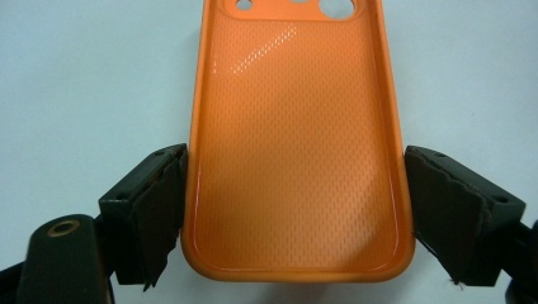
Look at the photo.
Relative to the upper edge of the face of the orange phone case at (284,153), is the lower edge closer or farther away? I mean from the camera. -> Closer
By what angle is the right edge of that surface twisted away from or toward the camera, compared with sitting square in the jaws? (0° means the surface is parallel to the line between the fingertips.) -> 1 degree away from the camera
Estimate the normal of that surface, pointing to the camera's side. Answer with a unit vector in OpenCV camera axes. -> [0.02, -0.30, -0.95]
